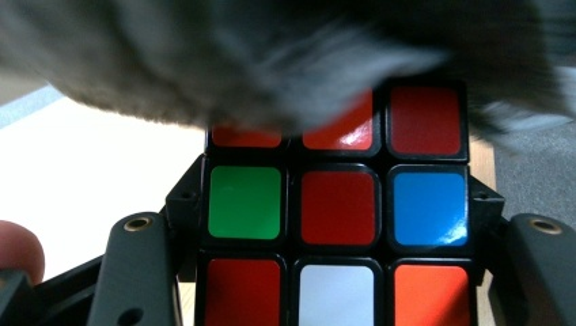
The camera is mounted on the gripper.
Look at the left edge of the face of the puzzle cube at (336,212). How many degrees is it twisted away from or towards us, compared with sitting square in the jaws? 3° away
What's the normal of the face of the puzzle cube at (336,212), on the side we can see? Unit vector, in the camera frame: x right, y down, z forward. x=-0.05, y=-0.18, z=-0.98
